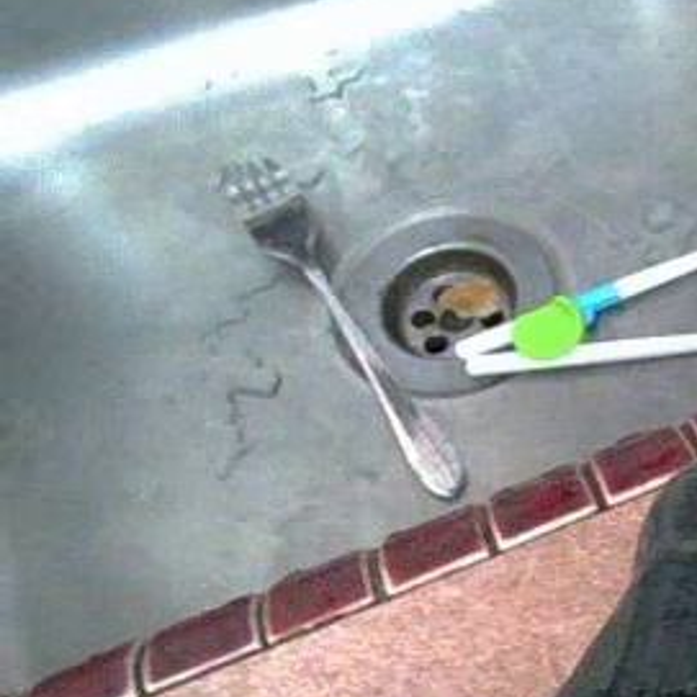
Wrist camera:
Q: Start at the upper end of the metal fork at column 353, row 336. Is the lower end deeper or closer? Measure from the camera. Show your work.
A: Ends: lower column 455, row 496; upper column 241, row 159
Axis, upper to lower (right, down, forward): x=0.41, y=0.72, z=-0.56
Result: closer
